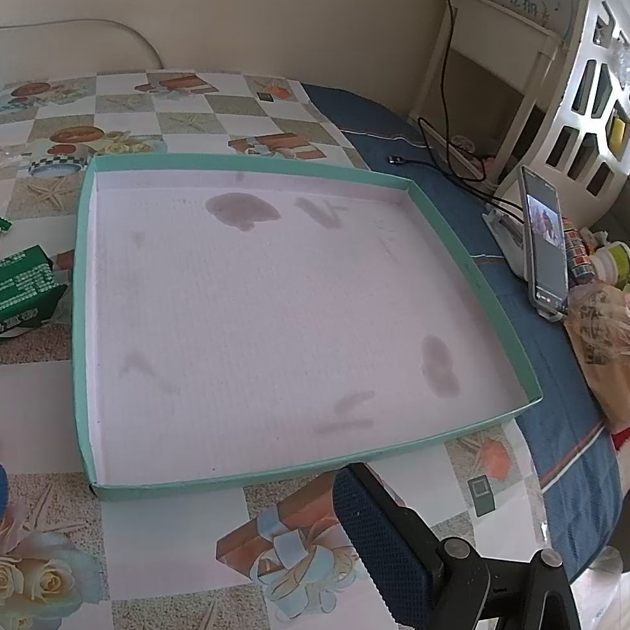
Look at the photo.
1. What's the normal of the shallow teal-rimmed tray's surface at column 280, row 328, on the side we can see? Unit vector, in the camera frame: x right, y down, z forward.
x=0.36, y=-0.59, z=-0.72
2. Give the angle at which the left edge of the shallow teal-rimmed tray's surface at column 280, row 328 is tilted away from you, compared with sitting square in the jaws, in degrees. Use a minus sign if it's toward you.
-3
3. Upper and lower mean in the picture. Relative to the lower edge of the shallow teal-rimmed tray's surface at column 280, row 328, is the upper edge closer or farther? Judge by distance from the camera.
Farther
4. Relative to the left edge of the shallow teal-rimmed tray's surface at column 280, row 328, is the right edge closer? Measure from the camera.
No
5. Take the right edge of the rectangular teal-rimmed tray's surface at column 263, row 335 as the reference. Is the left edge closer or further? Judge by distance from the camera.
Closer
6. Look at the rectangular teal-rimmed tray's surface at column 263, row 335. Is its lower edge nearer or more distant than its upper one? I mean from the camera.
Nearer
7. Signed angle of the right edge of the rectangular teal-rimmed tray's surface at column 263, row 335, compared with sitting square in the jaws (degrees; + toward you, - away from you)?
-3
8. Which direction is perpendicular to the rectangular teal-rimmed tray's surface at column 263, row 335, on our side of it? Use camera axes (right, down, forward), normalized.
x=0.36, y=-0.59, z=-0.72
